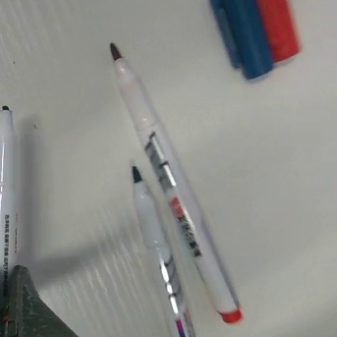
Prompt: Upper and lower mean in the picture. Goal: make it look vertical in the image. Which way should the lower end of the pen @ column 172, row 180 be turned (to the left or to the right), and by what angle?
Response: Turn it left by 24°.

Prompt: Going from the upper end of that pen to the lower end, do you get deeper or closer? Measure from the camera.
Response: Deeper.

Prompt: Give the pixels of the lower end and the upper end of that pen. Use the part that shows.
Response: column 234, row 322 and column 111, row 44

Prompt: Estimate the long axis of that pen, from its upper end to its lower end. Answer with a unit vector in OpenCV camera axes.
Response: x=0.39, y=0.89, z=0.22

